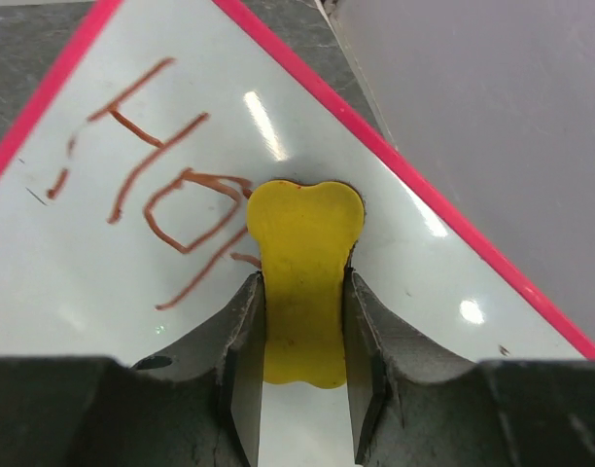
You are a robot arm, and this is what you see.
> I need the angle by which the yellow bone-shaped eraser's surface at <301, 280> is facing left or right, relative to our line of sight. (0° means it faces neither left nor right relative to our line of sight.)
left by 5 degrees
